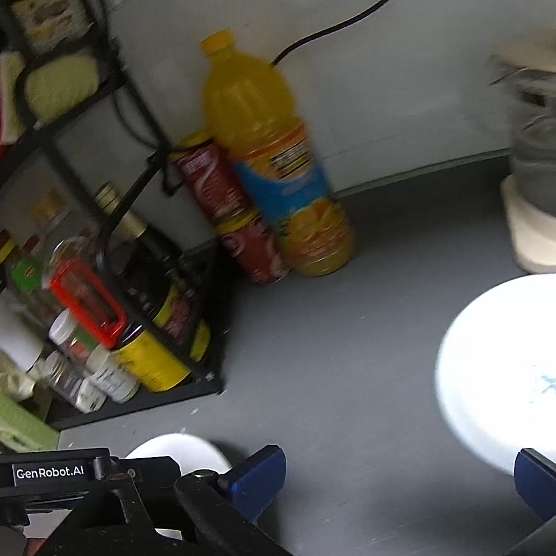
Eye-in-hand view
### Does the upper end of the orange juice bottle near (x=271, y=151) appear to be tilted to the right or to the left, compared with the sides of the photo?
To the left

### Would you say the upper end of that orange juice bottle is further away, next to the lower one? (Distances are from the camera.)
No

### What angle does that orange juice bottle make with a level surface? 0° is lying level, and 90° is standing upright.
84 deg

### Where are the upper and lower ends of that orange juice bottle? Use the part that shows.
(x=216, y=32) and (x=329, y=272)

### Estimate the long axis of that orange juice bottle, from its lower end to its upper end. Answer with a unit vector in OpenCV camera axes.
[-0.45, -0.75, -0.48]

